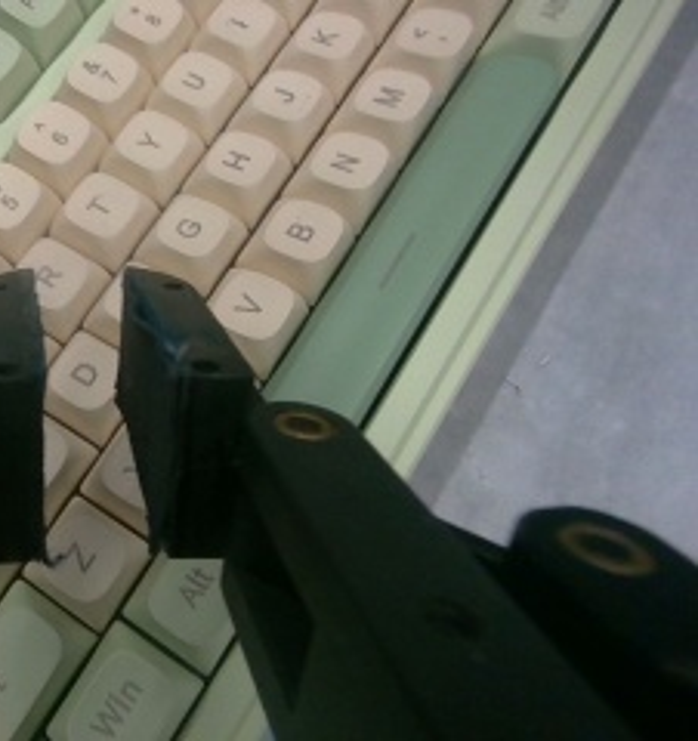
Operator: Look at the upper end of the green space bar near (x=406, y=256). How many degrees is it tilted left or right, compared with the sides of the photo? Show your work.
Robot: Ends: upper (x=531, y=57); lower (x=304, y=418)
Result: Right by 32 degrees.
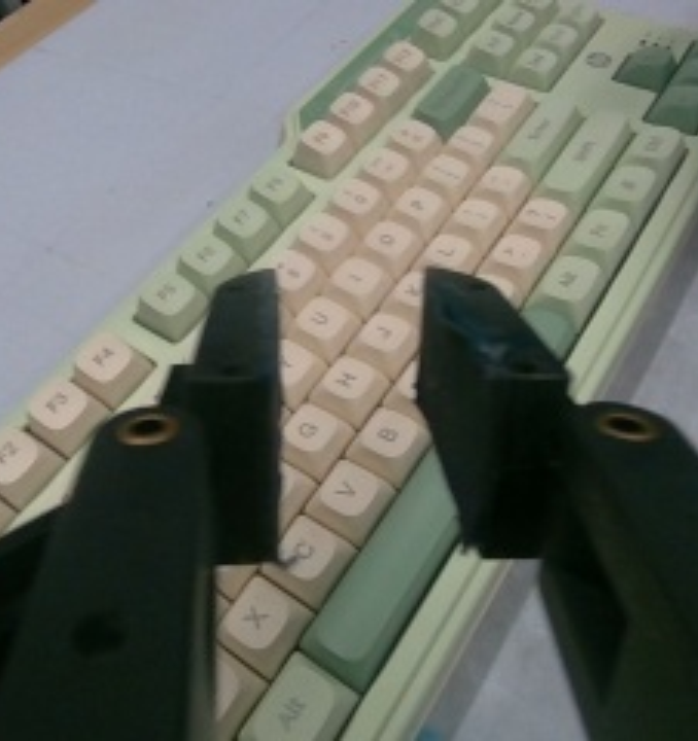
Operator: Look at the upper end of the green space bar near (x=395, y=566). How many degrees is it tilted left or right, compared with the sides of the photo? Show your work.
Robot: Ends: upper (x=453, y=465); lower (x=333, y=673)
Result: Right by 30 degrees.
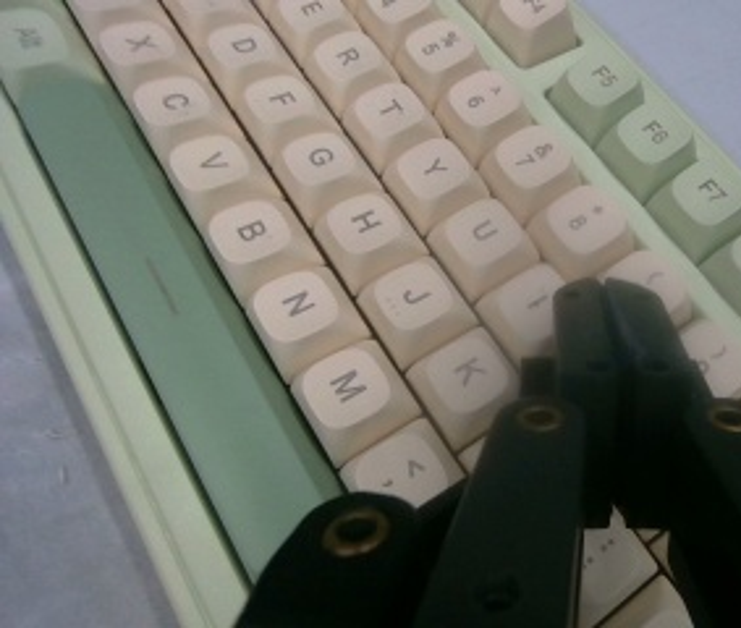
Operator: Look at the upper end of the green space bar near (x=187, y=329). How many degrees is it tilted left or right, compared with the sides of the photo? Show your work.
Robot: Ends: upper (x=51, y=67); lower (x=300, y=548)
Result: Left by 27 degrees.
